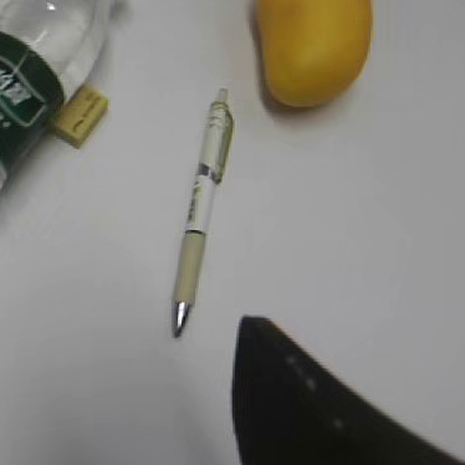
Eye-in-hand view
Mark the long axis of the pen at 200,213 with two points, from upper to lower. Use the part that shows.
228,89 and 174,337

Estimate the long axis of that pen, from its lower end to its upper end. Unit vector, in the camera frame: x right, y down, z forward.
[0.17, -0.90, 0.41]

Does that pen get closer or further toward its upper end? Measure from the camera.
further

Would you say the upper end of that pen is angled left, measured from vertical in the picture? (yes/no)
no

